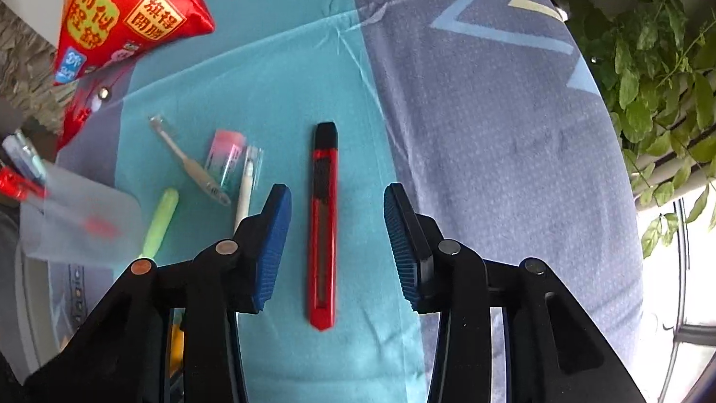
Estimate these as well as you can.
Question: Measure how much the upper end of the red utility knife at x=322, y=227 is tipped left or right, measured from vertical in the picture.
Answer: 1° right

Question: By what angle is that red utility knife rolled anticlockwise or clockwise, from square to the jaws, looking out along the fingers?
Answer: 1° clockwise

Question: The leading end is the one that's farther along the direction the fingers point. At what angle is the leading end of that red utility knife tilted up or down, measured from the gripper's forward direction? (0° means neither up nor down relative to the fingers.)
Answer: 54° up

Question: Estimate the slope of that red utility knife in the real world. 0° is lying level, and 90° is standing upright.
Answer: 3°

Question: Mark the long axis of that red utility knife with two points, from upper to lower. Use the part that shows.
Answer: x=326, y=121 and x=320, y=330

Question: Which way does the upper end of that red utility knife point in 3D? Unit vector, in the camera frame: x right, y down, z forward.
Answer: (0.01, -1.00, 0.07)

